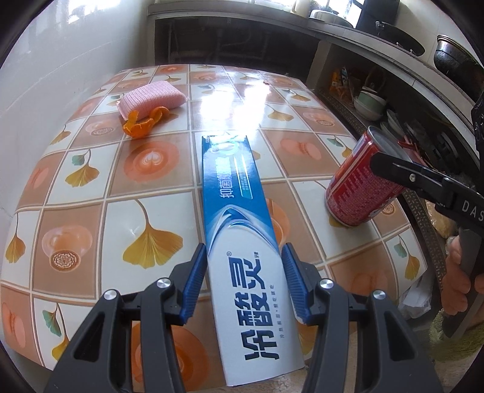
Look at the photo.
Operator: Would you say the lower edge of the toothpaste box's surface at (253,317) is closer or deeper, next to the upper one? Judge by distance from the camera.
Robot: Closer
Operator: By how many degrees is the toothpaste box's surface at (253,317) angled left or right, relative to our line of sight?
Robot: Right by 10°
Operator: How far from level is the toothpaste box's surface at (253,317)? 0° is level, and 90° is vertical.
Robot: 11°
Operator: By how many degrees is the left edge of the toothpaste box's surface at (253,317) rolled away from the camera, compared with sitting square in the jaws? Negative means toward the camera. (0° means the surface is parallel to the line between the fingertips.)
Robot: -6
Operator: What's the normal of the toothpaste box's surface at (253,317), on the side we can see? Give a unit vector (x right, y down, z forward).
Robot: [0.11, -0.74, -0.67]
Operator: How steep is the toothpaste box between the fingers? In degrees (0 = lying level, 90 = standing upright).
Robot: 5°
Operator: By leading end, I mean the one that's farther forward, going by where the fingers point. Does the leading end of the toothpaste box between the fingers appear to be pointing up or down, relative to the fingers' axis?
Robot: Up
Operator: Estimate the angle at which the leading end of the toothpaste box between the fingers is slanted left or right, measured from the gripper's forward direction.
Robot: Left by 10°
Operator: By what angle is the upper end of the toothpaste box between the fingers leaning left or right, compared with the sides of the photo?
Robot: Left by 9°
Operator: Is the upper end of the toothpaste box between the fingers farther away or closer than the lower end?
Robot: Farther away
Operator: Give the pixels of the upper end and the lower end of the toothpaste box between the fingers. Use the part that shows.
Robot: (224,133) and (265,381)
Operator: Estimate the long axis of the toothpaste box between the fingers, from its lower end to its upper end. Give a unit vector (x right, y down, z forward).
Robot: [-0.15, -0.75, 0.64]
